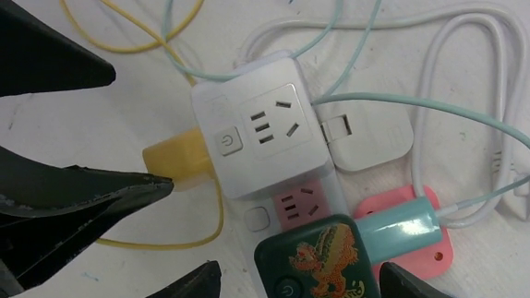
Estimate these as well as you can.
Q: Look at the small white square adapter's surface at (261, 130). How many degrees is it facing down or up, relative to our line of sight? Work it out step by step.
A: Normal (right, down, forward): [-0.22, -0.14, -0.96]
Result: up by 11 deg
